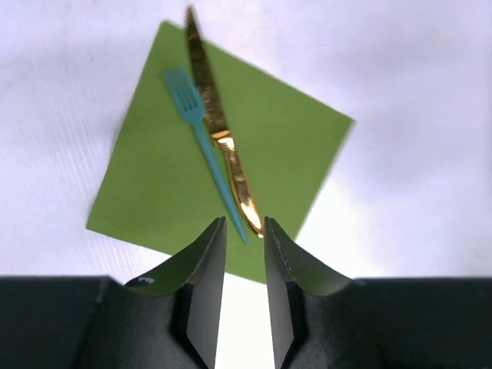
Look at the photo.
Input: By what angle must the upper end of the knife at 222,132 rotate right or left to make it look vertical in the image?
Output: turn it 18 degrees right
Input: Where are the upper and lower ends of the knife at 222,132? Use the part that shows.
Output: 181,8 and 257,239
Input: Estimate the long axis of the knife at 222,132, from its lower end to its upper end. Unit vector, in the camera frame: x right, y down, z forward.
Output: x=-0.29, y=-0.91, z=-0.29
